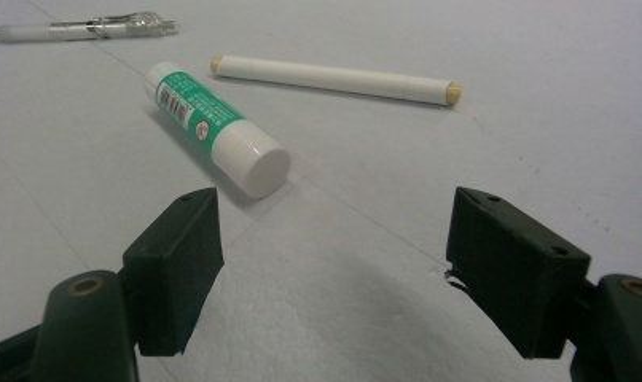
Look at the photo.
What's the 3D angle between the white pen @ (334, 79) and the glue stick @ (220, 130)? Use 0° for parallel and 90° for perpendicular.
32 degrees.
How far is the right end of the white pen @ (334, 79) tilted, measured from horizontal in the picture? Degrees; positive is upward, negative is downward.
-7
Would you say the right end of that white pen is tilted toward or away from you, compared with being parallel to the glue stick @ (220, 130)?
Away.
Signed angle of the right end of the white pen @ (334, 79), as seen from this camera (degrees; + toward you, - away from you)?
11
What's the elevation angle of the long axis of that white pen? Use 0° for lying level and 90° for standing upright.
0 degrees.
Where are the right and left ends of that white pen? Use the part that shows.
(460, 94) and (211, 65)
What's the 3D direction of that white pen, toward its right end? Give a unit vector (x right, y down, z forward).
[0.97, 0.18, -0.16]
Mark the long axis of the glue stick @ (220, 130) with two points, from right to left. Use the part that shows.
(279, 185) and (152, 69)
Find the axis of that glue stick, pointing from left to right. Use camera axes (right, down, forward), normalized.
[0.69, 0.59, -0.42]
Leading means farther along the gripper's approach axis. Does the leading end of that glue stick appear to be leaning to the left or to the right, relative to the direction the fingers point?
Left.
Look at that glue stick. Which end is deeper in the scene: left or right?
Left.
